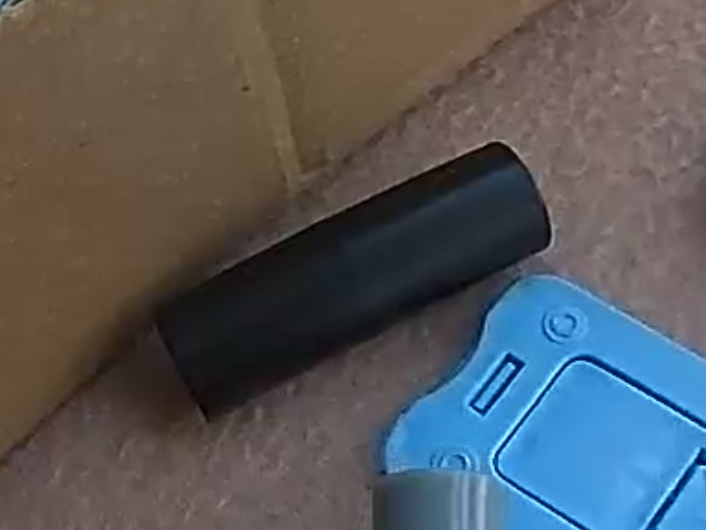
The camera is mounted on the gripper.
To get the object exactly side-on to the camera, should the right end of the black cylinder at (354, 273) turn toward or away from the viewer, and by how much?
turn it 9° toward the viewer
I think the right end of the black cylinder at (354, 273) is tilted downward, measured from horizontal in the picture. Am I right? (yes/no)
no
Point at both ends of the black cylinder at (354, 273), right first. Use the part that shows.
(535, 184) and (175, 368)
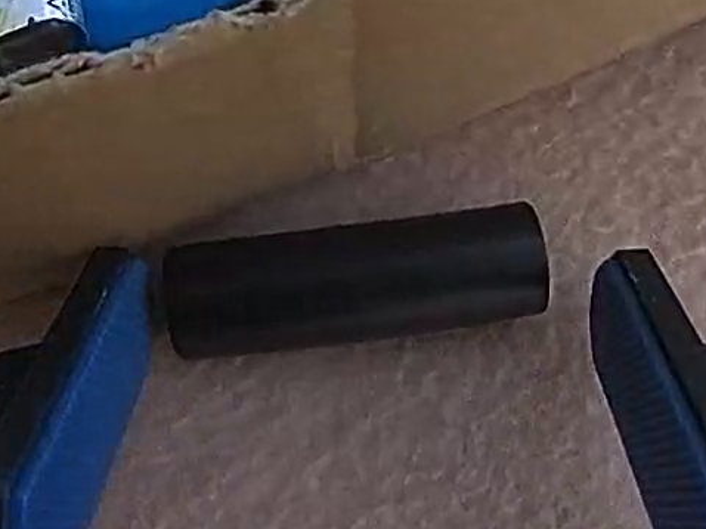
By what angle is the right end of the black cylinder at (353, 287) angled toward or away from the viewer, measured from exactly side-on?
1° away
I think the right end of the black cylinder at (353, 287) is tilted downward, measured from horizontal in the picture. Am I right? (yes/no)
no
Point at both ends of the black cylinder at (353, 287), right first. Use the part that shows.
(547, 253) and (157, 313)
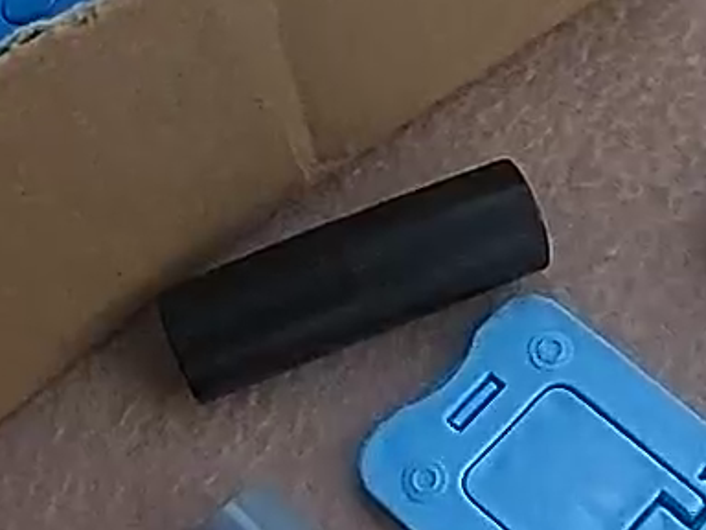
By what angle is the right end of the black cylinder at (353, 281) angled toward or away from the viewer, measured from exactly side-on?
2° away
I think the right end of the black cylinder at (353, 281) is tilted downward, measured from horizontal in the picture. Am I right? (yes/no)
no
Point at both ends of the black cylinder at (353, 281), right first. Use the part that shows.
(540, 209) and (168, 356)
